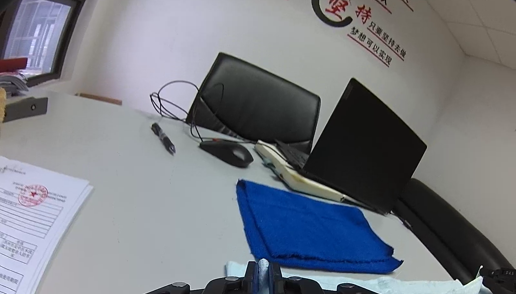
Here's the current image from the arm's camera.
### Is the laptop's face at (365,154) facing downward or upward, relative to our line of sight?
Down

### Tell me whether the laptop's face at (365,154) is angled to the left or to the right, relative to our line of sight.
Right

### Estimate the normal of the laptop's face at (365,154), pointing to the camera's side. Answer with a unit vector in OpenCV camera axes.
x=0.22, y=0.28, z=-0.93

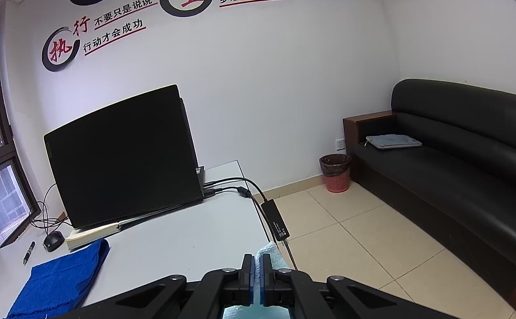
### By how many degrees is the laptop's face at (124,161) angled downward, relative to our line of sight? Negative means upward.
13

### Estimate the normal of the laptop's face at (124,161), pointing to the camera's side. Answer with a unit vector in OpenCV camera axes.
x=0.20, y=0.21, z=-0.96

